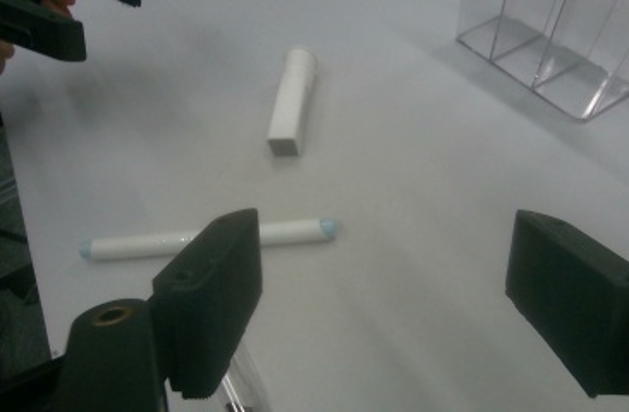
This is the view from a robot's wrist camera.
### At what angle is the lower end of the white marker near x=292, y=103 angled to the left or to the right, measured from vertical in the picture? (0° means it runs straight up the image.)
13 degrees to the left

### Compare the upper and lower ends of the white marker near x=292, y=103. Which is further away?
the upper end

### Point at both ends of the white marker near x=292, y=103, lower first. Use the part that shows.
x=280, y=156 and x=304, y=48

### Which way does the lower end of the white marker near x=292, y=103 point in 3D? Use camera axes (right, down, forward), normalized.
(-0.13, 0.86, -0.50)

